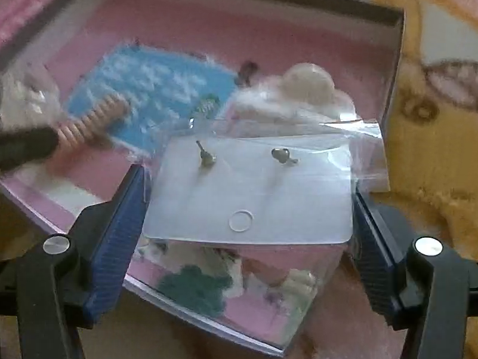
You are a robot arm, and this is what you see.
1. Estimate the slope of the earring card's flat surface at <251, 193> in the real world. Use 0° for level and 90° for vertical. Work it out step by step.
Normal (right, down, forward): [-0.08, -0.38, -0.92]
Up: [-0.14, -0.42, -0.90]
Result: 4°.
